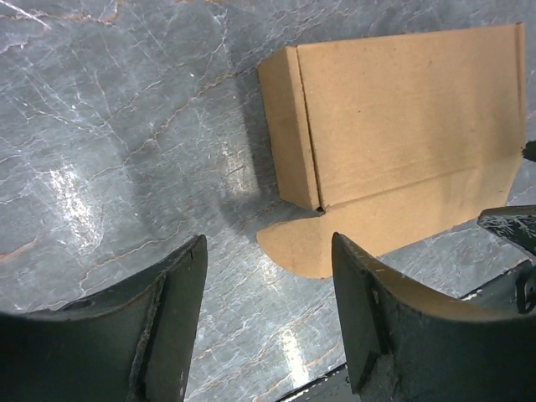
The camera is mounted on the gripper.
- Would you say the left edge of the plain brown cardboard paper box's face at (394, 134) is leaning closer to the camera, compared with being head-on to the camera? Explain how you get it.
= Normal (right, down, forward): [0.35, 0.17, -0.92]
Result: Yep
